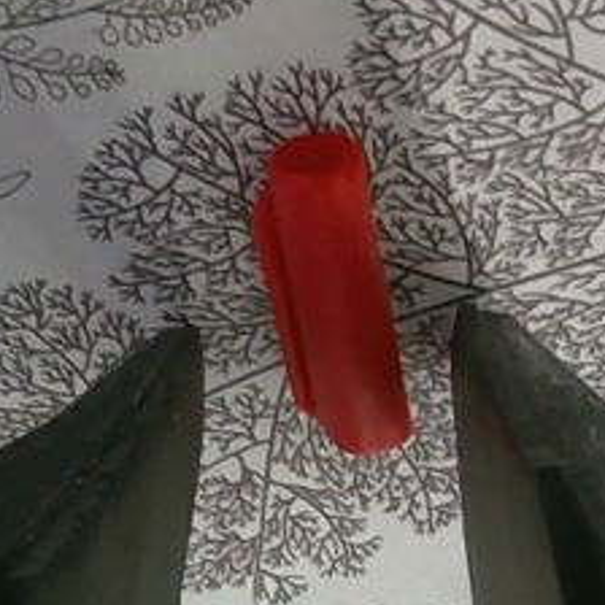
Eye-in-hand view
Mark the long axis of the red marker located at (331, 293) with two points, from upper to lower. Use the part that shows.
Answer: (301, 135) and (360, 455)
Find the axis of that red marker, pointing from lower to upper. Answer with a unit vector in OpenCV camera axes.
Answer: [-0.17, -0.83, -0.53]
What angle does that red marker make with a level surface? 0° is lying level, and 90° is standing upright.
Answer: 5 degrees
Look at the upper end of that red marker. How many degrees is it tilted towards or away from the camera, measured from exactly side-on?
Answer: 32 degrees towards
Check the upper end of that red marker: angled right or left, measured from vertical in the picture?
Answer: left
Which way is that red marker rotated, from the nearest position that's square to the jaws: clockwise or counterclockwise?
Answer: counterclockwise
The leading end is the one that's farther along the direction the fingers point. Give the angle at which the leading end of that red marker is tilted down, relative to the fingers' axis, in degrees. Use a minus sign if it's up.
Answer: -67
